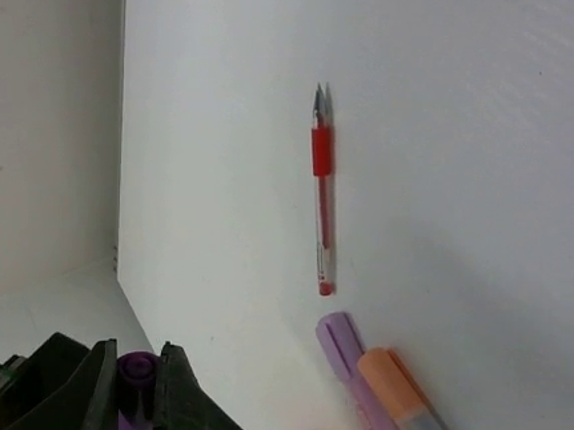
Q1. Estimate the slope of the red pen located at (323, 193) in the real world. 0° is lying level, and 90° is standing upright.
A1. 1°

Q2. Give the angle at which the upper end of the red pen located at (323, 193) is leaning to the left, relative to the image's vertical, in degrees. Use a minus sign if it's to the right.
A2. 1

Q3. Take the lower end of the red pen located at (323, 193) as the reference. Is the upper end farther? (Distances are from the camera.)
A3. no

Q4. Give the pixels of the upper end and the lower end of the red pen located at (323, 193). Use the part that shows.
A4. (320, 85) and (325, 296)

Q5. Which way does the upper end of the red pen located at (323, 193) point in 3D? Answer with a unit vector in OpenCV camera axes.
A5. [-0.07, -0.94, -0.32]

